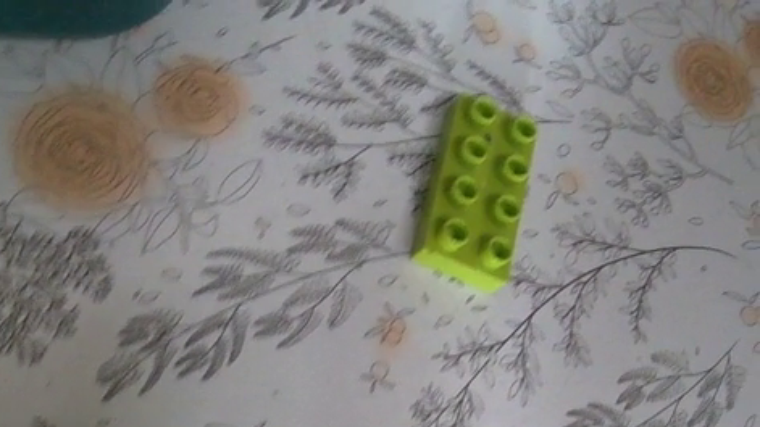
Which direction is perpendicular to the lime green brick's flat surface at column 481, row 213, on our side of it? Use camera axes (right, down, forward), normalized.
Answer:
[0.34, -0.46, -0.82]
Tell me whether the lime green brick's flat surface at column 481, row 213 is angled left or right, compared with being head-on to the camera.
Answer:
right
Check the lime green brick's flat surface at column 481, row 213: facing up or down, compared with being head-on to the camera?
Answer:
up
